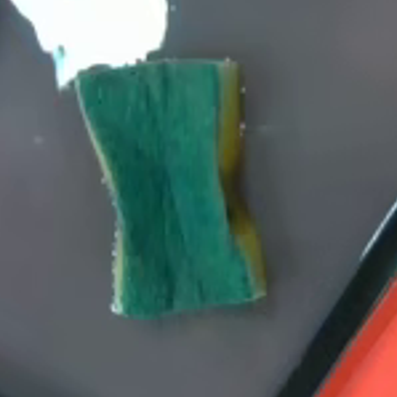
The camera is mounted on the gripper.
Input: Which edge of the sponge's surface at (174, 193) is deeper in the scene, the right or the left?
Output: The left edge.
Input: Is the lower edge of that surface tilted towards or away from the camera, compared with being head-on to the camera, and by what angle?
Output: Away from the camera by 3 degrees.
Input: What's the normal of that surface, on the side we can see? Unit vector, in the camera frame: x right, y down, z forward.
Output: x=-0.12, y=0.06, z=-0.99
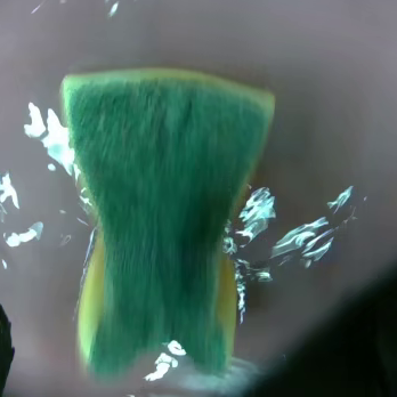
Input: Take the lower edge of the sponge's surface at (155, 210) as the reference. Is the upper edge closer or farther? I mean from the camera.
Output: Closer.
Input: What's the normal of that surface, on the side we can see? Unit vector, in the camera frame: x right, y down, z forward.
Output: x=0.10, y=0.38, z=-0.92
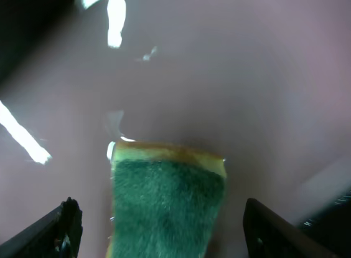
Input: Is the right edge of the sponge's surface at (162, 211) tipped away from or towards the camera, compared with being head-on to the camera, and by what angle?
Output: Towards the camera by 3 degrees.
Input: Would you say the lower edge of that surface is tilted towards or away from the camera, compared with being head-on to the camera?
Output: Away from the camera.
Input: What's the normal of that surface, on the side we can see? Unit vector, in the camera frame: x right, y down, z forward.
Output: x=0.00, y=0.16, z=-0.99
